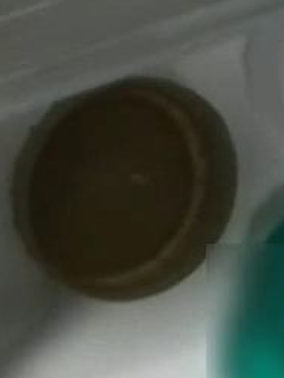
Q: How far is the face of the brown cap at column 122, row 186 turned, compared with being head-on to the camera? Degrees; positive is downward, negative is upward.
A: 9
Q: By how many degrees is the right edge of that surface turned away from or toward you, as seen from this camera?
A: away from me by 23 degrees
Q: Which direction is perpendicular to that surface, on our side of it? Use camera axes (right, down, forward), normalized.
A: x=0.40, y=0.15, z=-0.91
